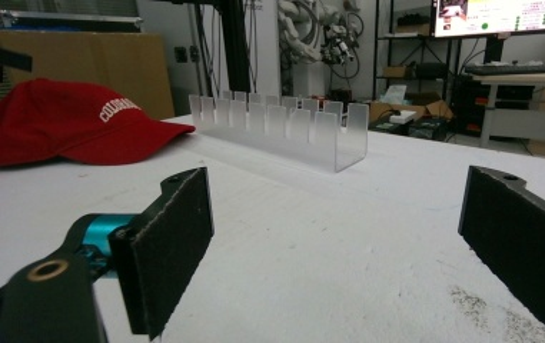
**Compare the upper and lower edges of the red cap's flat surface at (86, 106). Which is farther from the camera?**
the upper edge

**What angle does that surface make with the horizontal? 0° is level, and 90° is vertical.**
42°

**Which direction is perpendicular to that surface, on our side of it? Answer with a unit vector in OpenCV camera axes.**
[0.05, -0.44, -0.90]

